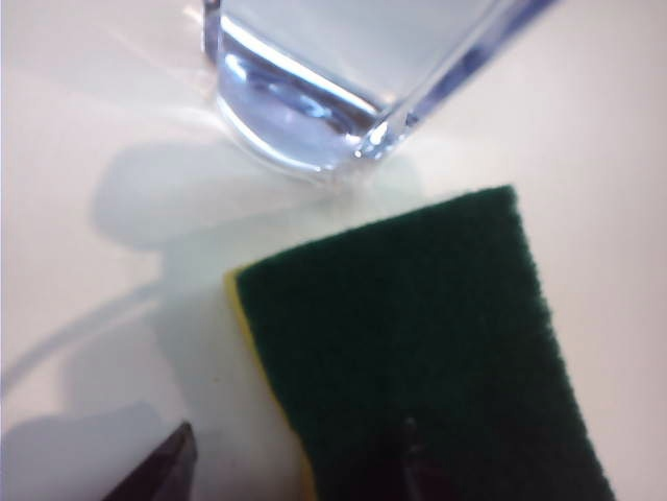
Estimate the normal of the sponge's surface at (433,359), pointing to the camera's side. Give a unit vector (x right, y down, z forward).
[0.29, -0.14, -0.95]
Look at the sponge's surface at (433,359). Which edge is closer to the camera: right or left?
The left edge.
